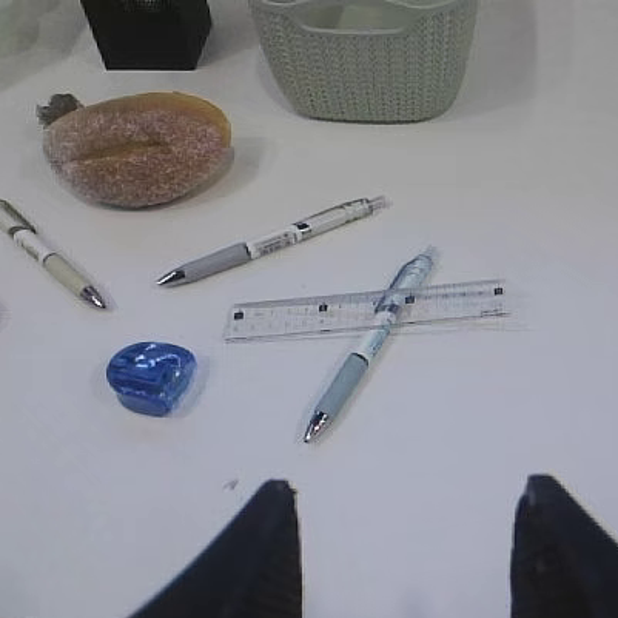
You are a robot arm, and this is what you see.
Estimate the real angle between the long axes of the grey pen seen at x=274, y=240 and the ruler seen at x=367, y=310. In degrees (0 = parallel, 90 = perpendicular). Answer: 24°
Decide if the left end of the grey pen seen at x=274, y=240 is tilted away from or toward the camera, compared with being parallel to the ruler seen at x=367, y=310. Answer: toward
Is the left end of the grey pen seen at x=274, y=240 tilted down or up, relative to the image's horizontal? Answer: down
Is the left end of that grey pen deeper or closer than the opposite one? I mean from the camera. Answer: closer
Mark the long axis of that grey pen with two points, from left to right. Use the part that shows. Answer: x=157, y=285 and x=386, y=197
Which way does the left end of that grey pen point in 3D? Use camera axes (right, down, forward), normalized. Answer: [-0.90, 0.39, -0.19]
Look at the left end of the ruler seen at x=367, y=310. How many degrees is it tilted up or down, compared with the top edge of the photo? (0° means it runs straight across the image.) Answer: 6° down
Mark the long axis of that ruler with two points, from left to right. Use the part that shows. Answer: x=223, y=325 and x=508, y=294
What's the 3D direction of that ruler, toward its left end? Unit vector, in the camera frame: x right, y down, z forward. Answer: [-0.99, 0.11, 0.11]
